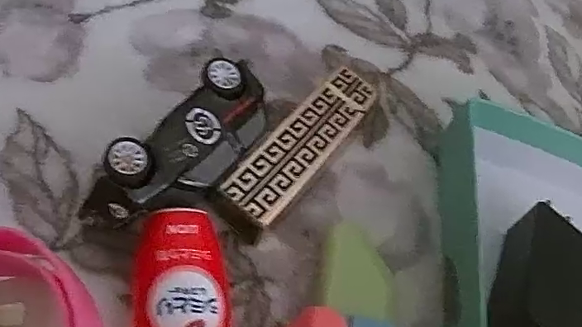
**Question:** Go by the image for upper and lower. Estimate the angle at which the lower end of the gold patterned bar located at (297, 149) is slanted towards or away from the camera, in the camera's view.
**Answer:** 38° towards.

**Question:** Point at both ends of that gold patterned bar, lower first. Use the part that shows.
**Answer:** (231, 222) and (361, 74)

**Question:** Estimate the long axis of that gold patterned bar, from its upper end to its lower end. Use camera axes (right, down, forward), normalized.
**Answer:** [-0.55, 0.61, -0.57]

